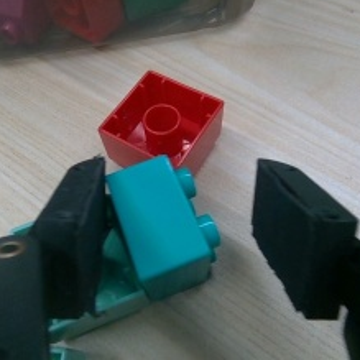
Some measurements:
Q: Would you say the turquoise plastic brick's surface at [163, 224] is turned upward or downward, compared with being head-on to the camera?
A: upward
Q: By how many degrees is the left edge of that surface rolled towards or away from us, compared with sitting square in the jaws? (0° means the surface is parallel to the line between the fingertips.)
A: away from us by 6°
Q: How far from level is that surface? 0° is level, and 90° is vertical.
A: 2°
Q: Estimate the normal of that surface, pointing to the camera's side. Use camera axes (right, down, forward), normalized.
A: [-0.02, -0.49, -0.87]
